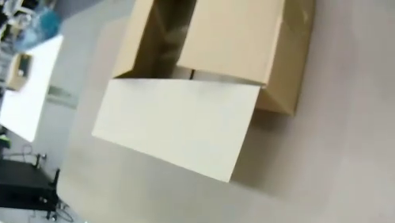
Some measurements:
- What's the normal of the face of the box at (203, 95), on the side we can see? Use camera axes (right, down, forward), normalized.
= x=-0.64, y=-0.30, z=-0.71
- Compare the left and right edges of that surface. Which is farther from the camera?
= Left.
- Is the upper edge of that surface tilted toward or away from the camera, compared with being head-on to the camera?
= Away.
